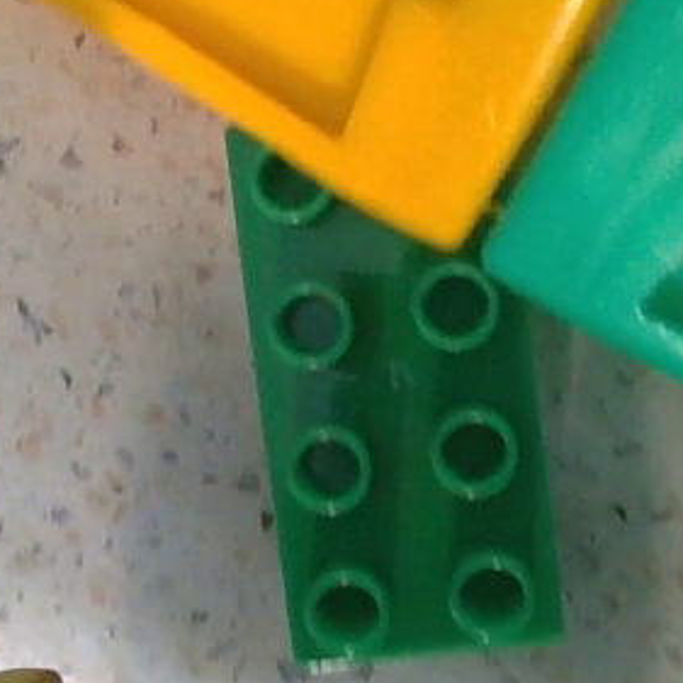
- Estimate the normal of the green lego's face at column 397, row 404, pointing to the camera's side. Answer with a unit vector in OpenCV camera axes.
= x=-0.15, y=0.04, z=-0.99
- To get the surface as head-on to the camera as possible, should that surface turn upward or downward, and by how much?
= turn it 6 degrees upward
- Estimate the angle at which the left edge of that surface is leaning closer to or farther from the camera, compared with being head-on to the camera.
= 5 degrees farther from the camera
